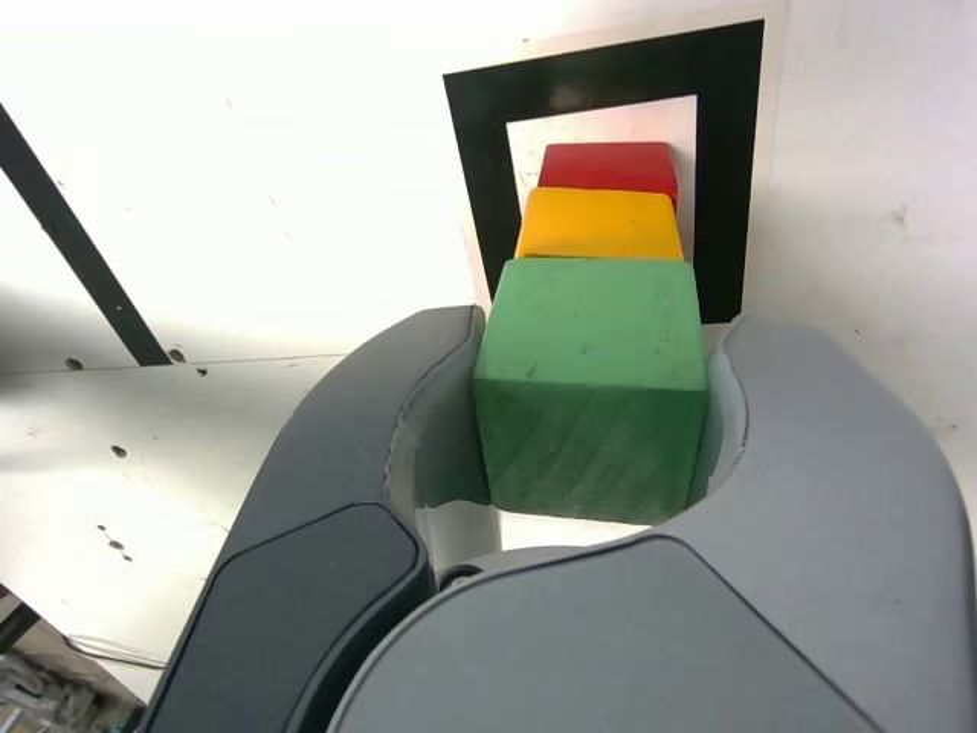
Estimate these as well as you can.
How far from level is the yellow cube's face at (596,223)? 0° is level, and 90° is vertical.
87°
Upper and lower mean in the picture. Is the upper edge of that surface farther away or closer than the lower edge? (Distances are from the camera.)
farther away
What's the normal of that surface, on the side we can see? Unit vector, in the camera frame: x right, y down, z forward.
x=-0.05, y=-0.75, z=-0.66
